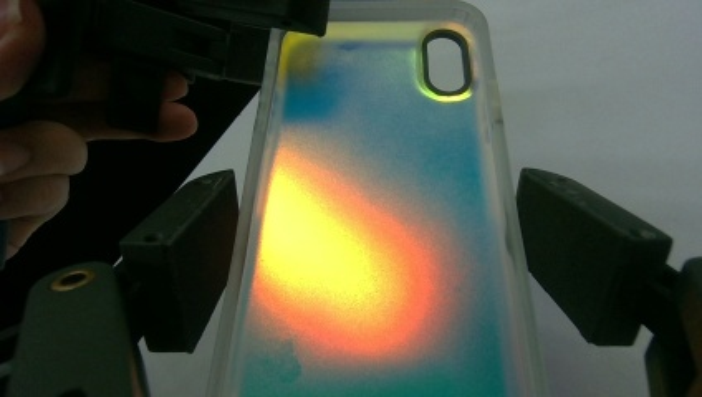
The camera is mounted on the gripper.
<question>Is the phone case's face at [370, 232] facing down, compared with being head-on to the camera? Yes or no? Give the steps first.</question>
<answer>Normal (right, down, forward): (0.00, -0.43, -0.90)
Result: no</answer>
